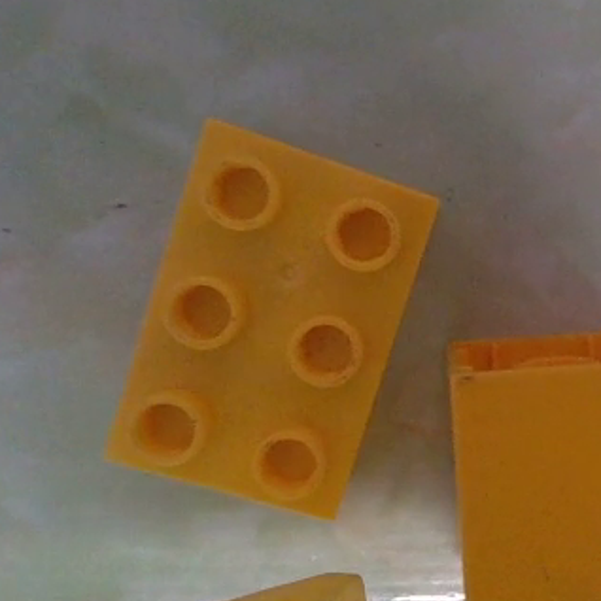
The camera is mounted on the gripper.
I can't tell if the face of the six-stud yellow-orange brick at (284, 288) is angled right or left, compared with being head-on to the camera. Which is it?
Left

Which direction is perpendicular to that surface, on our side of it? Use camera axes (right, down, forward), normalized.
x=-0.15, y=0.05, z=-0.99

